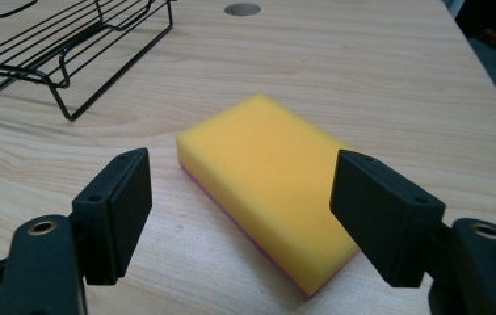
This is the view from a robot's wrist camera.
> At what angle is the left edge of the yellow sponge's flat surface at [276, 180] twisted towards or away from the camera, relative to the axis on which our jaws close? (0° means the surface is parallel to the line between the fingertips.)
3° away from the camera
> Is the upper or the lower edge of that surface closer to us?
the lower edge
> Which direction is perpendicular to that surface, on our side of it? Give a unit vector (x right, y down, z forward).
(0.04, -0.68, -0.73)
